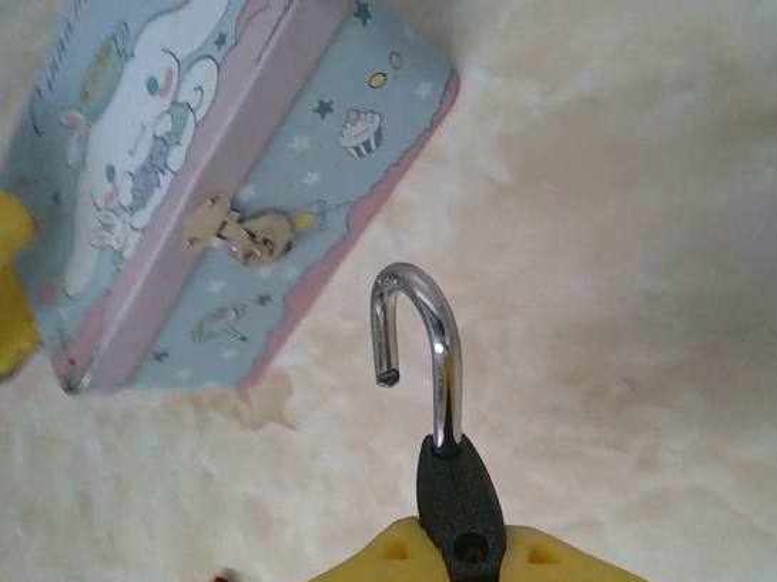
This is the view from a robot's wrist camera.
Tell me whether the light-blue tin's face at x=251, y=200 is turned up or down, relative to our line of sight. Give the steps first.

Normal (right, down, forward): [0.54, 0.66, -0.52]
Result: down

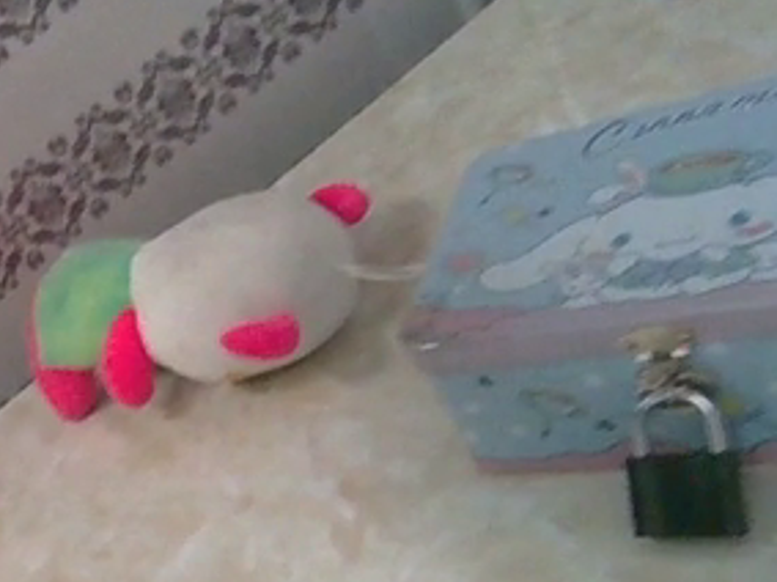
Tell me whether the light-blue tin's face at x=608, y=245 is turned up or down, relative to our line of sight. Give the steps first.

Normal (right, down, forward): [-0.39, -0.74, -0.54]
Result: up

